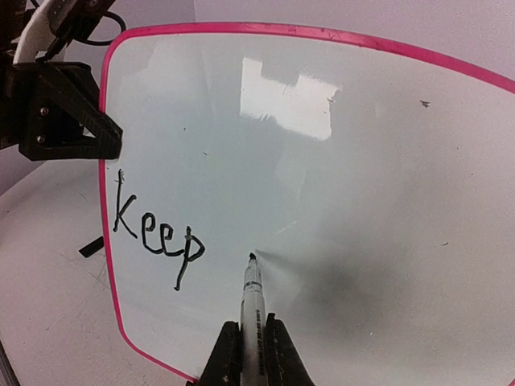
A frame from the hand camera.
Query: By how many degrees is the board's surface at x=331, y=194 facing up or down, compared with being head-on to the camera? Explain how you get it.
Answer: Normal (right, down, forward): [-0.31, 0.27, -0.91]
Result: 16° down
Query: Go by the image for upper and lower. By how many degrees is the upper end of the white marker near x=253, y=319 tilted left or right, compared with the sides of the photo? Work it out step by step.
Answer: Ends: upper x=252, y=253; lower x=253, y=385
Result: 1° left
